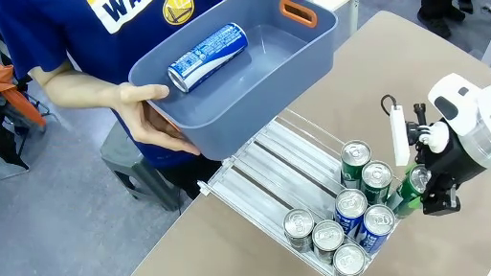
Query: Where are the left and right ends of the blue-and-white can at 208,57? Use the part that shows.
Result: 174,84 and 243,31
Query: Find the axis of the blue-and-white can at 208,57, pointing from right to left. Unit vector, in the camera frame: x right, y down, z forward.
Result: [-0.72, 0.65, -0.22]
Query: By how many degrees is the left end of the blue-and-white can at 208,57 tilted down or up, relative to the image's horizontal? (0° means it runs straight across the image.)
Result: 38° down
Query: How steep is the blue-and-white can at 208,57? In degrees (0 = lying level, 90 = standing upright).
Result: 0°
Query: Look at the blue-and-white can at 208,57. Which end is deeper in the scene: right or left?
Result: right
